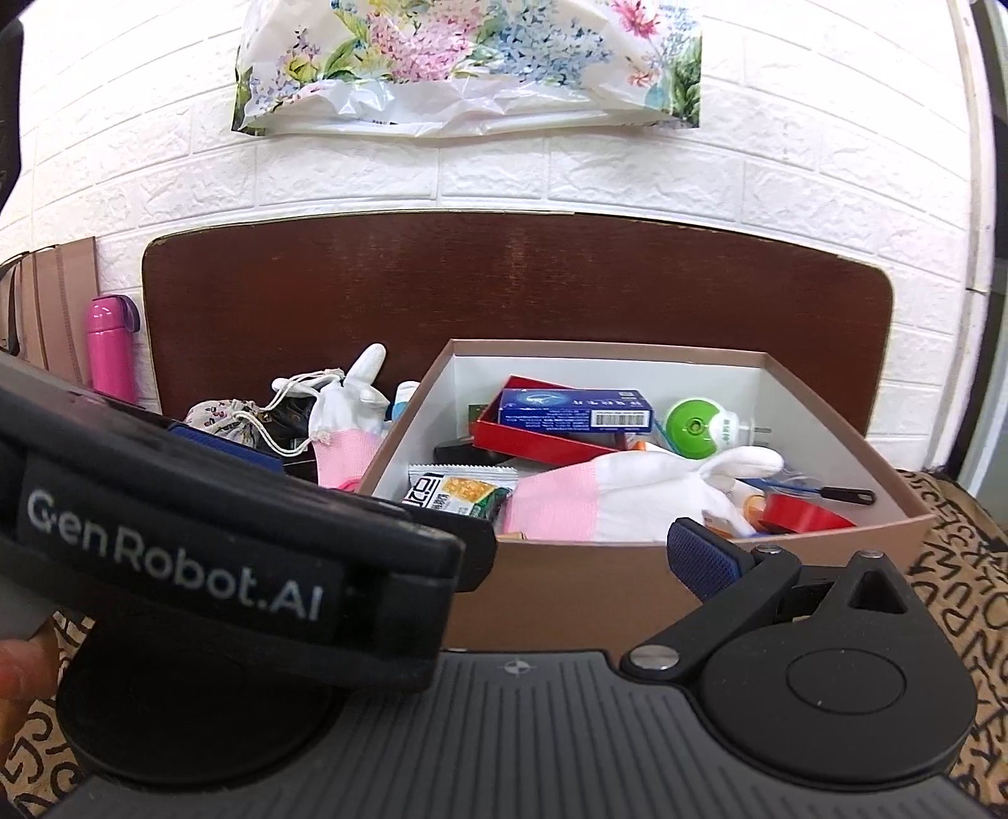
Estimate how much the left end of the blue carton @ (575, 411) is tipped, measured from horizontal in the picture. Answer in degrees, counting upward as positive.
1

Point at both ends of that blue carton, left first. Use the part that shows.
(499, 409) and (652, 412)

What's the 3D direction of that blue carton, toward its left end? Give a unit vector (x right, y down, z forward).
(-1.00, -0.02, 0.05)

